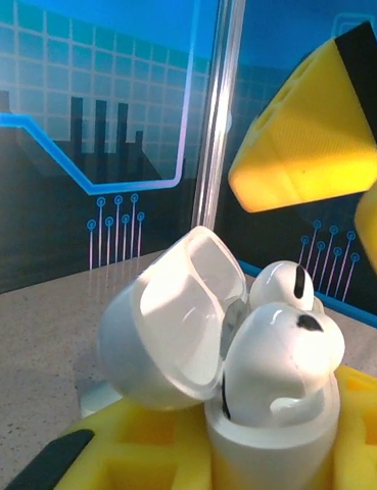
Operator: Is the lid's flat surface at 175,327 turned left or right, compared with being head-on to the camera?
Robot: Right.
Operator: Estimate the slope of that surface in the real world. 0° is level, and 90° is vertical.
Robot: 42 degrees.
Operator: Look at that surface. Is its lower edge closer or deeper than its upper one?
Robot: Closer.
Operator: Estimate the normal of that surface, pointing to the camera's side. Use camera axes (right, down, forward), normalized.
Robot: [0.73, -0.58, -0.35]
